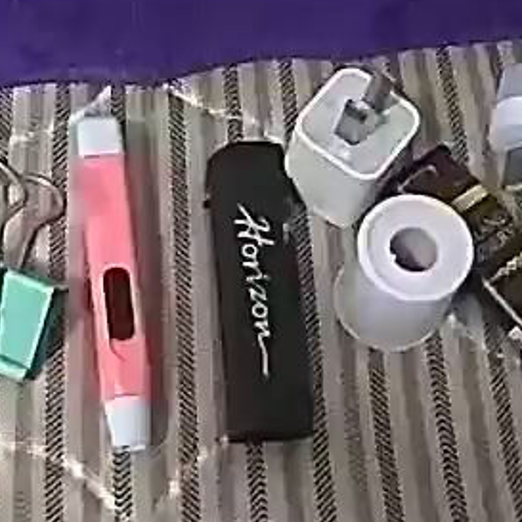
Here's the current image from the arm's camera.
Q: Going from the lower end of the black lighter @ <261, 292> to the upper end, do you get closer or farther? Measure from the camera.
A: farther
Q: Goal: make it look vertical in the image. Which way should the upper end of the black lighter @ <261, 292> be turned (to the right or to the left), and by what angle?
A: turn it 5 deg right
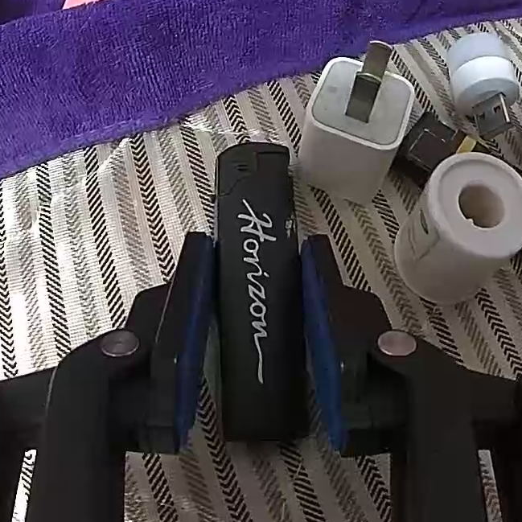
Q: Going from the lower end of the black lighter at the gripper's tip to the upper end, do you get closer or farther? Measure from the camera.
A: farther
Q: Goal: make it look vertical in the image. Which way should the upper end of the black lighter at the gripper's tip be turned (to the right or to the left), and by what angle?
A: turn it 3 deg right
